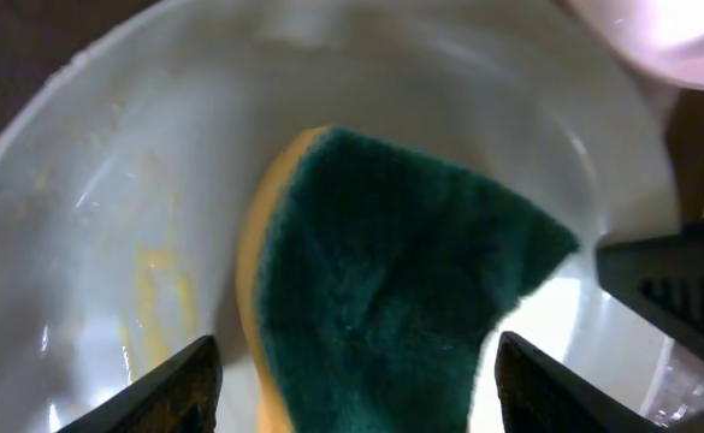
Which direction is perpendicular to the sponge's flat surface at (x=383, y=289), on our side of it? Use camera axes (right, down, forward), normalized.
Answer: x=0.13, y=0.18, z=-0.97
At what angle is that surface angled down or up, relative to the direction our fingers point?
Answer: 15° up.
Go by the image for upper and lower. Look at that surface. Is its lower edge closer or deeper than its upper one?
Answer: Deeper.
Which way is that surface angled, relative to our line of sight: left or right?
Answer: Right.
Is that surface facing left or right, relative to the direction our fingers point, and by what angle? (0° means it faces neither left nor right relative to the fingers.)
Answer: 9° right.
